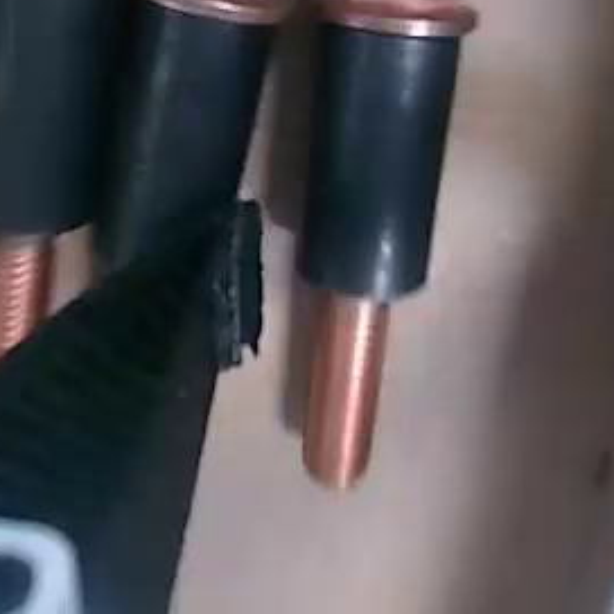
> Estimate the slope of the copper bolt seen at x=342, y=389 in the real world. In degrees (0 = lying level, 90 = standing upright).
2°
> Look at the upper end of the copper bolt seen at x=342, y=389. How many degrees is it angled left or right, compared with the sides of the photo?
right by 8°
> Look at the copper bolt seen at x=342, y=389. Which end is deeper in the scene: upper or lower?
lower
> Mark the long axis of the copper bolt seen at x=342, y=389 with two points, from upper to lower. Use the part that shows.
x=355, y=296 and x=327, y=487
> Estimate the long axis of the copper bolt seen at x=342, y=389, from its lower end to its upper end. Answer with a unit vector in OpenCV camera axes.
[0.11, -0.87, -0.49]
